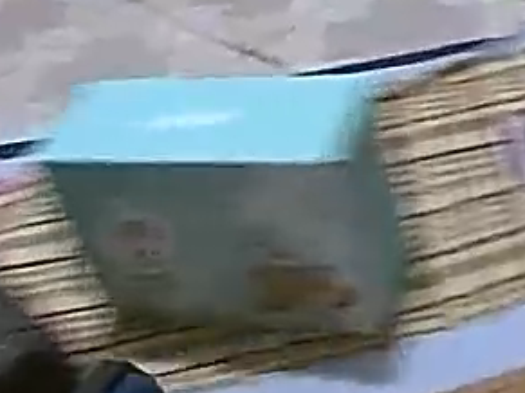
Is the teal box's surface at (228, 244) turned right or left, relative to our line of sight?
left
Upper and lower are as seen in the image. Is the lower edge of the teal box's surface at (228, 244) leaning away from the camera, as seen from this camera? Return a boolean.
true
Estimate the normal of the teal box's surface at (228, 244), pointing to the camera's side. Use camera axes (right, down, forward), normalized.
[-0.34, 0.59, -0.73]
